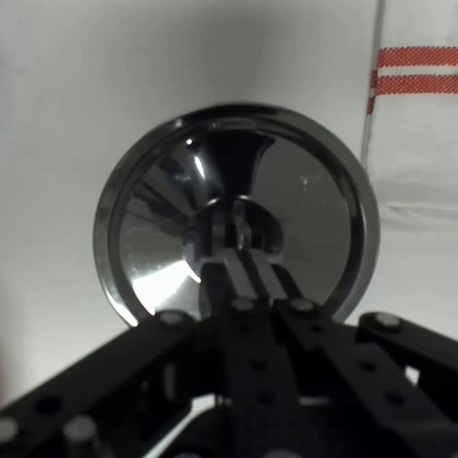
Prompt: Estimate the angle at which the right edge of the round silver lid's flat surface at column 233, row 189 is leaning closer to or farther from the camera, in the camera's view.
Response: farther from the camera by 6 degrees

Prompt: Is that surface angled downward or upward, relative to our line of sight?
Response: downward

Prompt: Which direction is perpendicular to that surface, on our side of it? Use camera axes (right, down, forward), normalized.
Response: [0.09, 0.26, -0.96]

